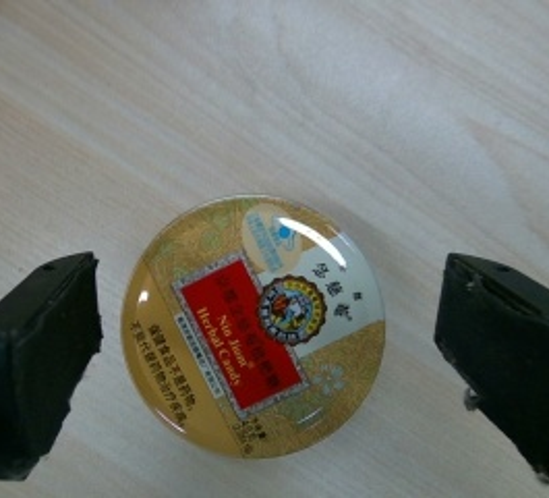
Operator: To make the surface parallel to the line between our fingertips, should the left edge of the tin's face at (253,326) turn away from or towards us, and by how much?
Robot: turn it towards us by 1 degree
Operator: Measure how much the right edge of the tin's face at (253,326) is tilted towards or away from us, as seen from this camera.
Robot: away by 3 degrees
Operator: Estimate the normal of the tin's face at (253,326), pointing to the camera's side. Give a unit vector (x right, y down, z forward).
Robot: x=0.09, y=0.03, z=-1.00
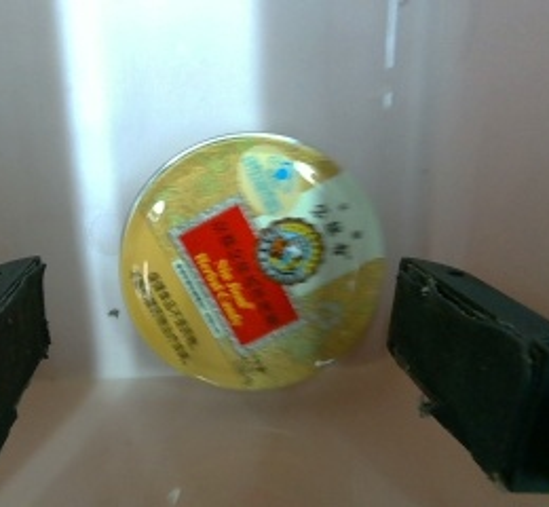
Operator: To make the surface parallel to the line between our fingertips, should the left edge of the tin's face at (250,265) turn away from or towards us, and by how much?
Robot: turn it towards us by 2 degrees
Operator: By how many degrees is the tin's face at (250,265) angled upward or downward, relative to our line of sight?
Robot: down by 15 degrees
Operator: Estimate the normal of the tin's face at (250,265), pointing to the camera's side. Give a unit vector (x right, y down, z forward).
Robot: x=0.18, y=0.23, z=-0.96
